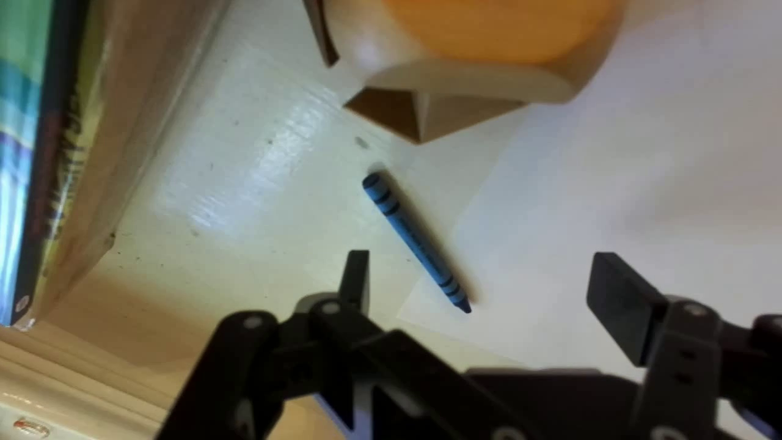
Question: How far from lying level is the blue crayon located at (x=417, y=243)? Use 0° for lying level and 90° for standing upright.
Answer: 0°

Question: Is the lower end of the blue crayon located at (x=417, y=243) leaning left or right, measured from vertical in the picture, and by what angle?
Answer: Right by 37°

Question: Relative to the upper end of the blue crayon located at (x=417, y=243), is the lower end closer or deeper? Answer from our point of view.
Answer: Deeper

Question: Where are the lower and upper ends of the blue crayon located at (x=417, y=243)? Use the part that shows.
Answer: (x=470, y=312) and (x=366, y=177)

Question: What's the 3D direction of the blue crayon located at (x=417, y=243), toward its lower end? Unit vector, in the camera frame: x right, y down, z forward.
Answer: [0.53, 0.69, 0.49]

